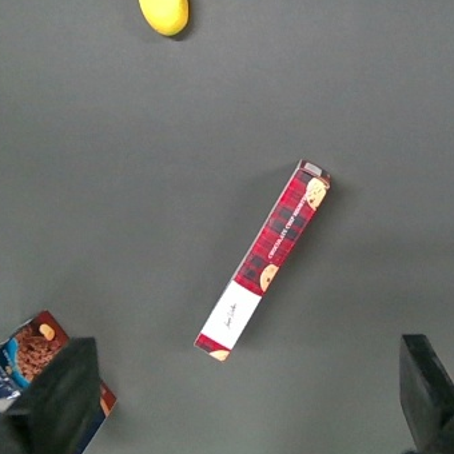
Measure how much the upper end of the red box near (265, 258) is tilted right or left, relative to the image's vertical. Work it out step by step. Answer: Ends: upper (320, 167); lower (207, 354)
Result: 31° right.
